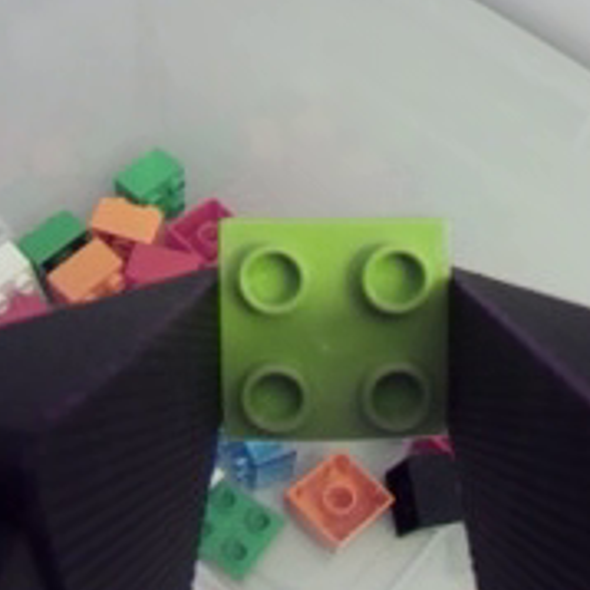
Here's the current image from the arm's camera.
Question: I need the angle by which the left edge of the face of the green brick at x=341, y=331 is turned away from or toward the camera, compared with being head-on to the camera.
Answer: 0°

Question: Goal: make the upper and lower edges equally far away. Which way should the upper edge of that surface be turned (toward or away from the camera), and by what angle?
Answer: turn it away from the camera by 13°

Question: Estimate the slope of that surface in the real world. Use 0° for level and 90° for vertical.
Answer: 42°

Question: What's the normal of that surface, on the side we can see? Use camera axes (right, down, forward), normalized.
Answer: x=-0.06, y=0.18, z=-0.98

